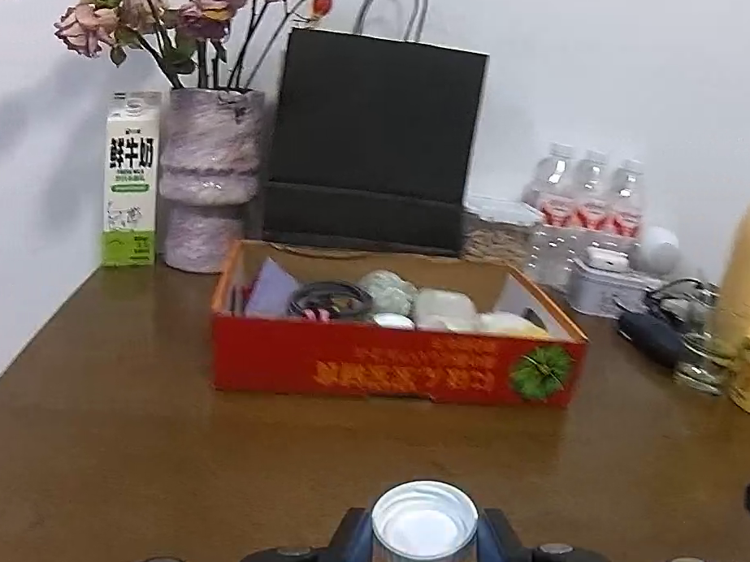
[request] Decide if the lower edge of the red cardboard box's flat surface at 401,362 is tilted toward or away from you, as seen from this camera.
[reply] Away
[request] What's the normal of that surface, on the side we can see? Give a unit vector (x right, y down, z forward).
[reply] (0.08, 0.35, -0.93)
